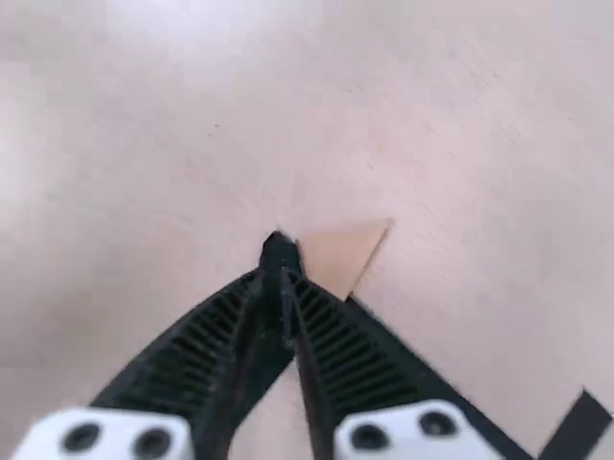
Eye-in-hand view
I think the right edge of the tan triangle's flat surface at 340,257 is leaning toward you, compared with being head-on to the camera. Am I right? no
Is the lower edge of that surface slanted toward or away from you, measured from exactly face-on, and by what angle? 0°
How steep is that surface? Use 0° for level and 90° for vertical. 1°
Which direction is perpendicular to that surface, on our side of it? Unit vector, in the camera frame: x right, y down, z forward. [0.17, -0.06, -0.98]
